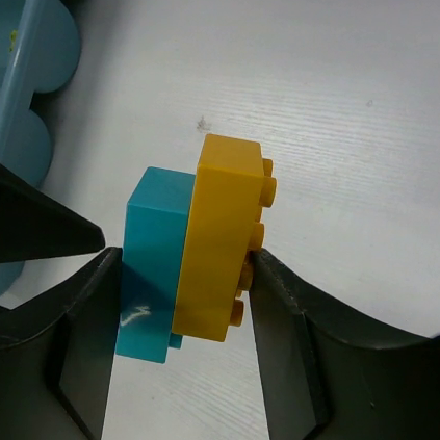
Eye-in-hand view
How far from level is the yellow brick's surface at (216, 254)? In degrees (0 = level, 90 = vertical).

39°

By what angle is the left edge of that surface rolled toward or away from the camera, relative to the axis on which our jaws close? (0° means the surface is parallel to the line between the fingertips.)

Away from the camera by 5°

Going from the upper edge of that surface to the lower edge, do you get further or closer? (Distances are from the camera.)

Further

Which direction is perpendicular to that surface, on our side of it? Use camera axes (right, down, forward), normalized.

x=-0.03, y=0.43, z=-0.90

